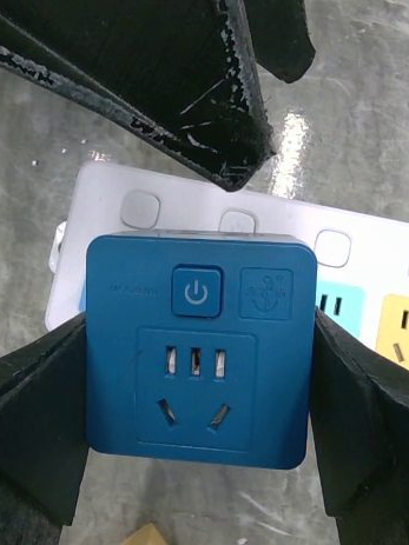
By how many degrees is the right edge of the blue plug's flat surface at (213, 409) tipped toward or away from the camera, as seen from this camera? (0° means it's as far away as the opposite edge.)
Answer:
toward by 5 deg
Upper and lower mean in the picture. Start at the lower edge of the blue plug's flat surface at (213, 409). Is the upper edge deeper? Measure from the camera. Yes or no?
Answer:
no
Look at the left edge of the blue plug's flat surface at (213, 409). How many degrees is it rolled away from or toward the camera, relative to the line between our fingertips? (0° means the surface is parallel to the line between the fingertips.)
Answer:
away by 4 deg
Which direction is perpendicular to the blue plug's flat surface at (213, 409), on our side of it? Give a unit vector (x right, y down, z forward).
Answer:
x=-0.11, y=0.09, z=-0.99
